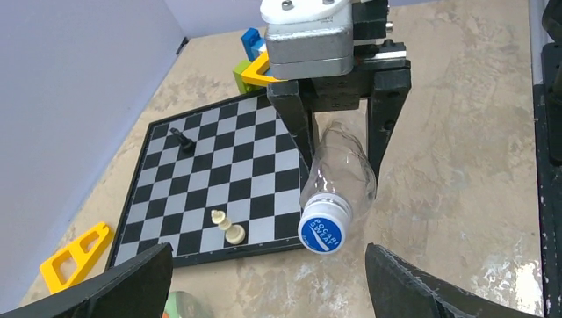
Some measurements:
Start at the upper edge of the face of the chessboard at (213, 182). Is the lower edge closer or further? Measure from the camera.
closer
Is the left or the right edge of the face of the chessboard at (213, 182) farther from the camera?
the left edge
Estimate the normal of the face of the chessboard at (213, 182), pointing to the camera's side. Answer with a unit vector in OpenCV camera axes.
(-0.34, -0.61, -0.71)
